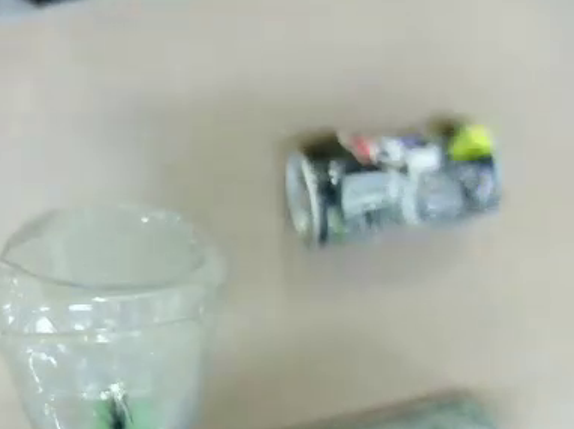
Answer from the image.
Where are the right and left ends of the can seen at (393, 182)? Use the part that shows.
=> (498, 170) and (287, 197)
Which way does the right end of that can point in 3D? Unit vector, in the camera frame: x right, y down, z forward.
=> (0.96, -0.15, 0.24)
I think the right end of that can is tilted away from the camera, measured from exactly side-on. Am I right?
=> Yes
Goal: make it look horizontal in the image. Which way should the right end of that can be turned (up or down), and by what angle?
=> Turn it down by 7°
